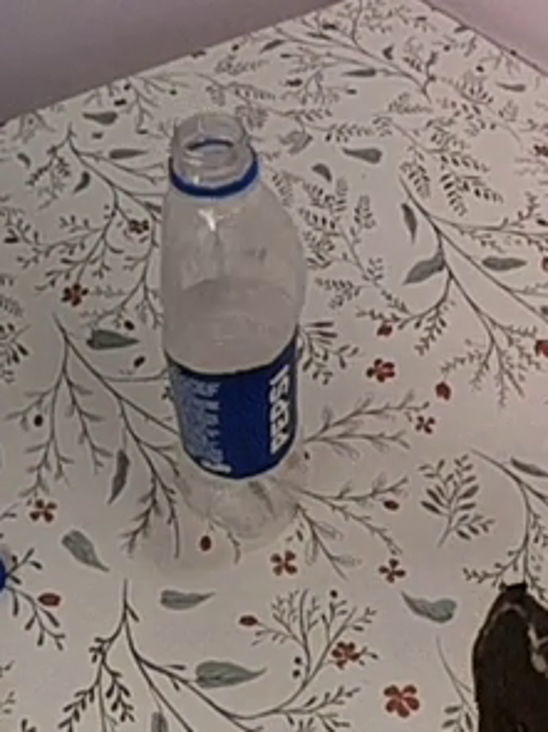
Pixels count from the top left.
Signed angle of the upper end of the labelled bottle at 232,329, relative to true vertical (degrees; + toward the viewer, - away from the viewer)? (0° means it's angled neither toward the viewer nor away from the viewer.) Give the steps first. Ends: upper 219,113; lower 241,545
Axis, lower to upper (right, down, forward): (-0.01, -0.72, -0.69)
Up: (-0.02, -0.63, -0.78)
Result: -7
